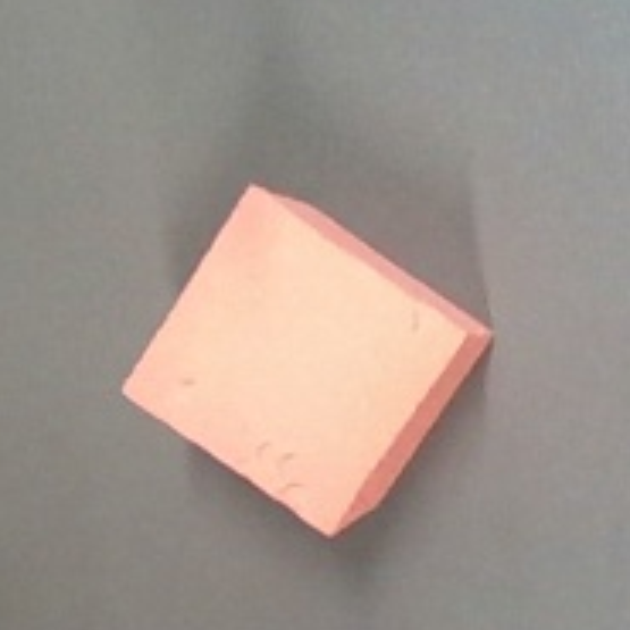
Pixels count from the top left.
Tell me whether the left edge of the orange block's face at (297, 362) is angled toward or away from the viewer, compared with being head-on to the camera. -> Away.
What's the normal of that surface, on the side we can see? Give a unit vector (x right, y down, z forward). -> [-0.25, -0.01, -0.97]
